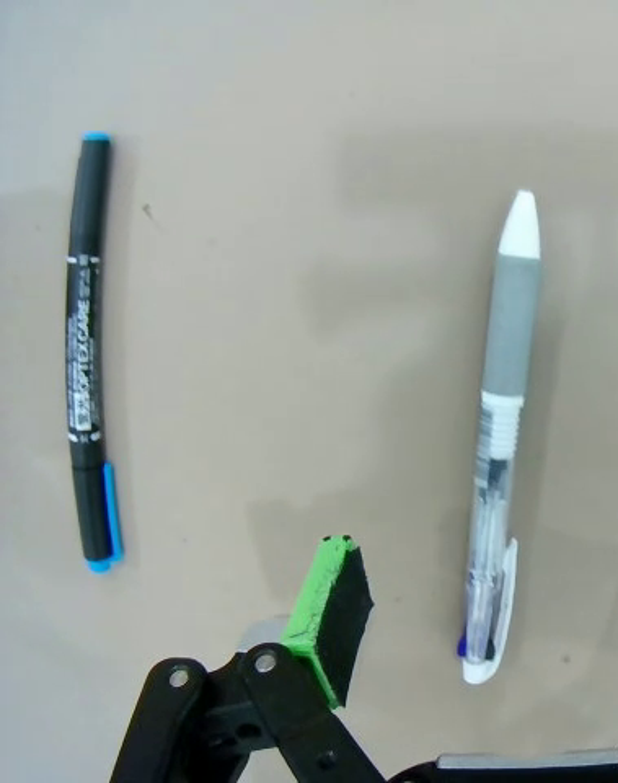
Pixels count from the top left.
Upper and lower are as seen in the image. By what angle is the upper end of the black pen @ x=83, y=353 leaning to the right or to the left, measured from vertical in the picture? 1 deg left
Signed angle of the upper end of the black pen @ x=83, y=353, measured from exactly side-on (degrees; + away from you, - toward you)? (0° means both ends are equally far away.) -12
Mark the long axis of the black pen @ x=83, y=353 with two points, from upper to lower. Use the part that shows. x=98, y=134 and x=107, y=571
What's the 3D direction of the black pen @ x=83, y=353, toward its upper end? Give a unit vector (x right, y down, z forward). x=0.04, y=-0.97, z=-0.24
